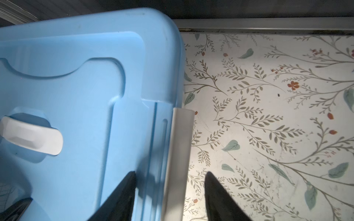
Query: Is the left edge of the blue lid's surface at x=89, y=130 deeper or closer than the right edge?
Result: deeper
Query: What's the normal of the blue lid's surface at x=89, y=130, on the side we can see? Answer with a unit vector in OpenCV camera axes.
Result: [-0.25, -0.04, -0.97]
